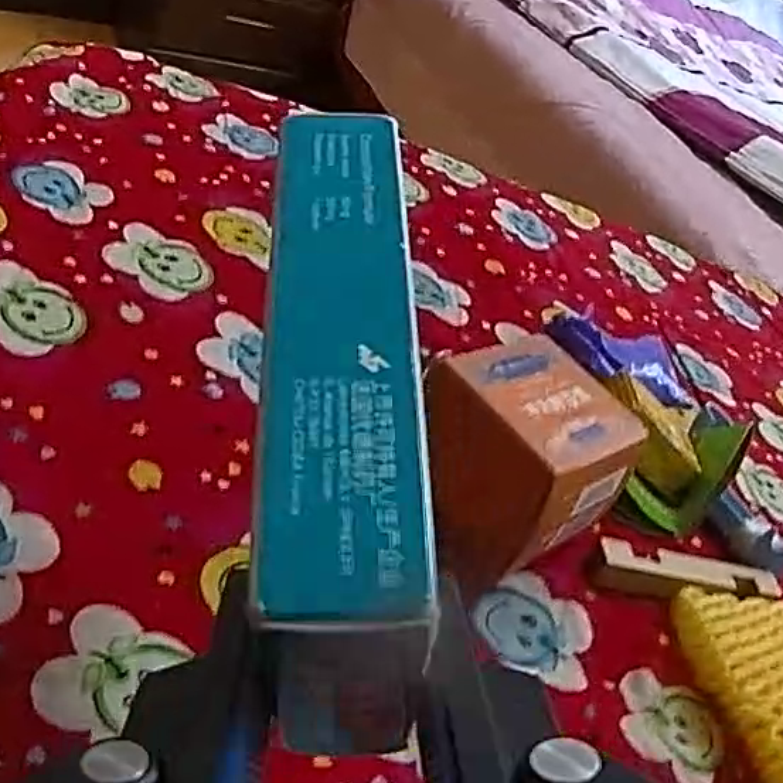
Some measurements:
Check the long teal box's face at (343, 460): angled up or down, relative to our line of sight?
Up.
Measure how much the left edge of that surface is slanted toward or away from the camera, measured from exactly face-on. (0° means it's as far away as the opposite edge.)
Away by 4°.
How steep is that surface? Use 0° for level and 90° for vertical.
27°.
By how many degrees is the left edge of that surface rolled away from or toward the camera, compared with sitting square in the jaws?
Away by 3°.
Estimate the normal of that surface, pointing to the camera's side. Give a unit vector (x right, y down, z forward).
(-0.01, -0.60, -0.80)
